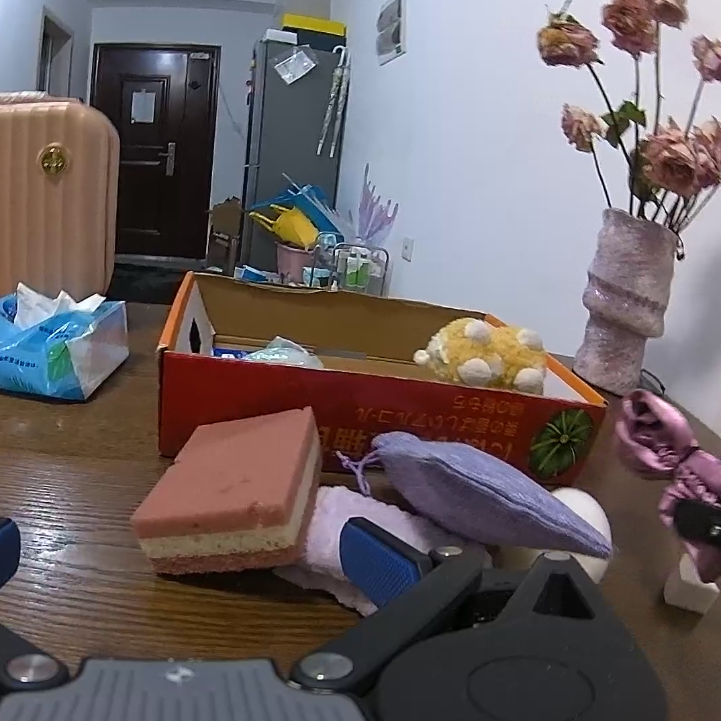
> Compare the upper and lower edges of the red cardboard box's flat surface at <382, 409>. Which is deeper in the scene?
lower
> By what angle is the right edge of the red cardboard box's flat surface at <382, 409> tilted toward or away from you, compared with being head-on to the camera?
17 degrees away
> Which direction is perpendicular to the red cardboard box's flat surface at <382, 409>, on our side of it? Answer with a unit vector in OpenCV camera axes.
(0.23, 0.40, -0.89)
